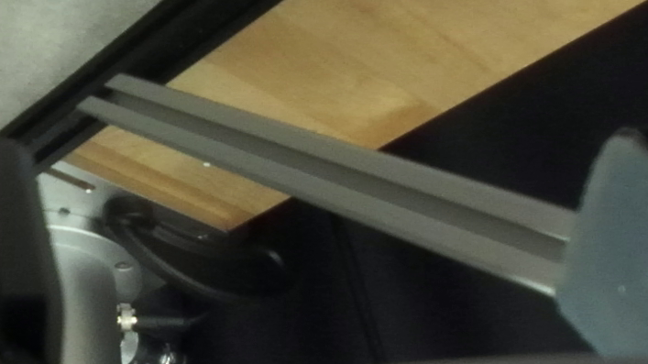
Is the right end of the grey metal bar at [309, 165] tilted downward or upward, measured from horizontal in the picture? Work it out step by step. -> Ends: right [569, 257]; left [87, 87]
Result: down
